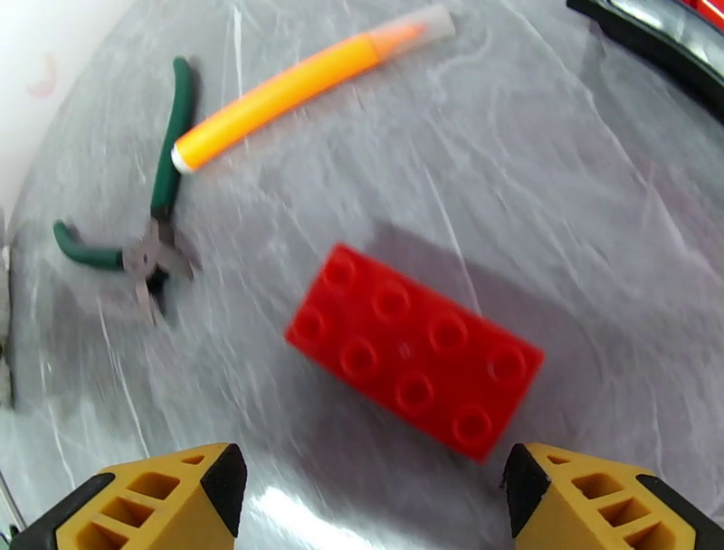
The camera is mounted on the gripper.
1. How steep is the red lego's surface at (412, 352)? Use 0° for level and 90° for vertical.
1°.
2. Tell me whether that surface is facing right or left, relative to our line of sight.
Left.
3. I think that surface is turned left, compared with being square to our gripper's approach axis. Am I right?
Yes.
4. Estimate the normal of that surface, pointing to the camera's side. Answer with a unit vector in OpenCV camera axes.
[-0.31, -0.21, -0.93]
